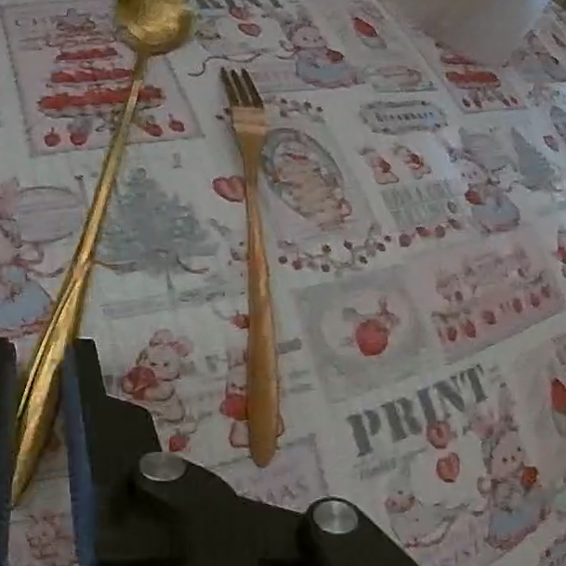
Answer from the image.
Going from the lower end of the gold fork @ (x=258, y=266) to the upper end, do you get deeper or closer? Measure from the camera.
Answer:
Deeper.
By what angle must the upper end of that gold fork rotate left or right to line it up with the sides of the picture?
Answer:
Turn it right by 3°.
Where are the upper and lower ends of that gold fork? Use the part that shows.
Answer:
(x=239, y=66) and (x=259, y=466)
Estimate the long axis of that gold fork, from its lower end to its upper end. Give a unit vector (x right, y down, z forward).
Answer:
[-0.07, -0.90, 0.43]
